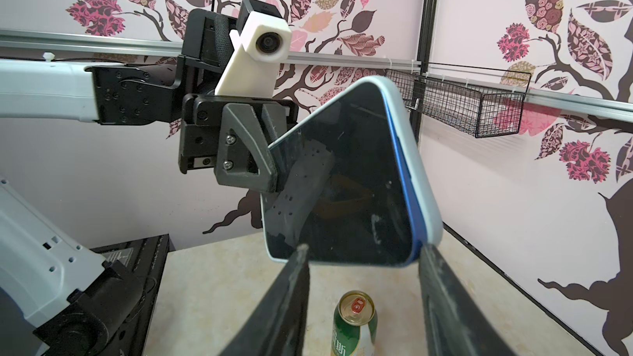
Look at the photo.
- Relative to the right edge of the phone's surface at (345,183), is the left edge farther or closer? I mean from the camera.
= farther
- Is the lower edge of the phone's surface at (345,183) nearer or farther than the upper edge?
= farther
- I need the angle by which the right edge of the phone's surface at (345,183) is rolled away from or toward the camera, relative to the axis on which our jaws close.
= 50° toward the camera
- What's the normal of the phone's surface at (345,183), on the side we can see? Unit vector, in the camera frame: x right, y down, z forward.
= [-0.86, 0.11, -0.50]
